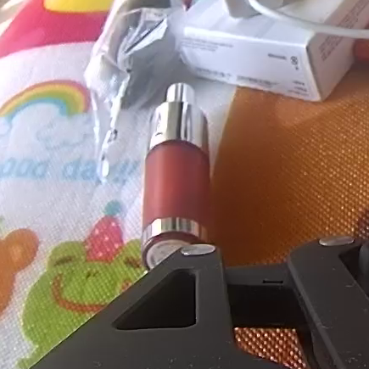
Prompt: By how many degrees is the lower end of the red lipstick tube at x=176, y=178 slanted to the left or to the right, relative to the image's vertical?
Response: left by 3 degrees

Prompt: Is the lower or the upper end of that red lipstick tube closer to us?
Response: lower

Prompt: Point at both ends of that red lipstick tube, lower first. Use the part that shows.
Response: x=174, y=272 and x=184, y=83

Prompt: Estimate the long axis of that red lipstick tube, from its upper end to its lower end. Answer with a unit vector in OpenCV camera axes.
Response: x=-0.05, y=0.72, z=-0.69

